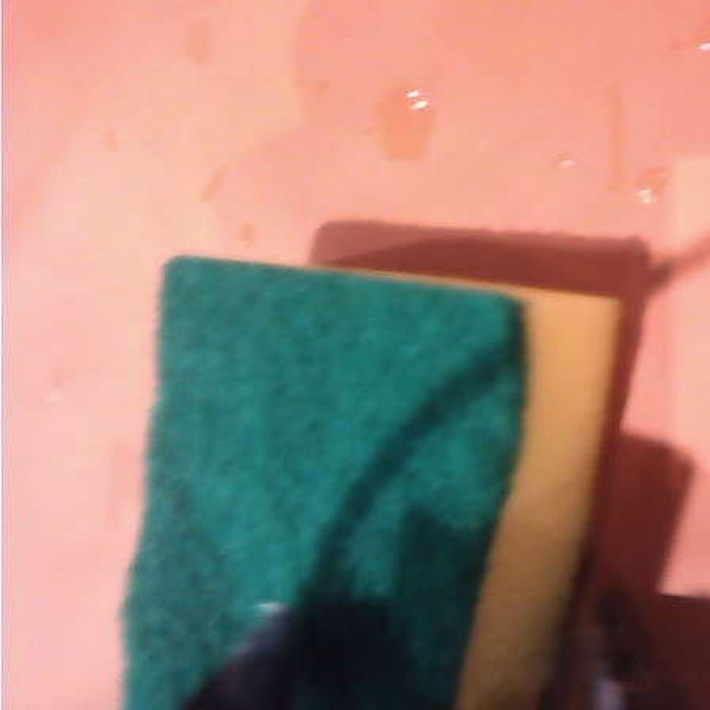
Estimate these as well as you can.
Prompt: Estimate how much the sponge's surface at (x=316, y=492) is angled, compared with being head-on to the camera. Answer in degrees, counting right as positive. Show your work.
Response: Normal (right, down, forward): (-0.70, -0.03, -0.71)
Result: -47

